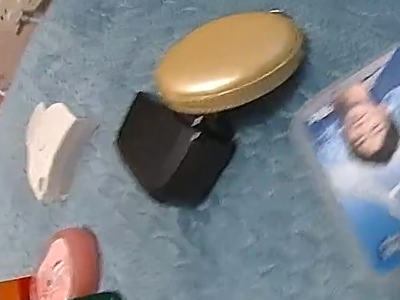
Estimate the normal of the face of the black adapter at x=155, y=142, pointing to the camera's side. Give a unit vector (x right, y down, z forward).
(-0.74, -0.20, -0.65)
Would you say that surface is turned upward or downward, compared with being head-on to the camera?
Up
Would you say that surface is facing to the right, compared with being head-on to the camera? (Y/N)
N
